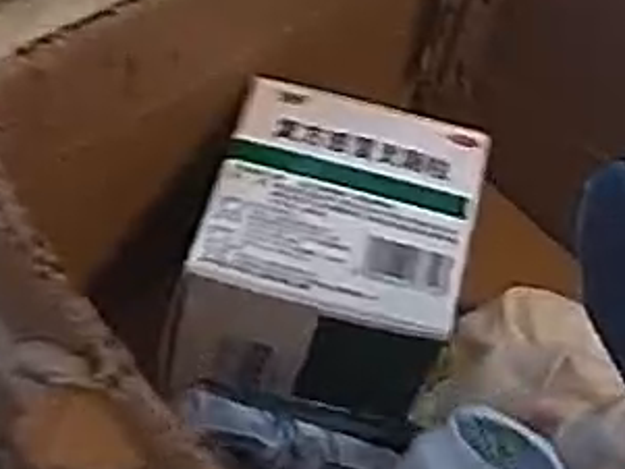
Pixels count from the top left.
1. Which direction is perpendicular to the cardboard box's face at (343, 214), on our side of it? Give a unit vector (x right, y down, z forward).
[0.14, -0.58, -0.80]
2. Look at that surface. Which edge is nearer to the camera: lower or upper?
Lower.
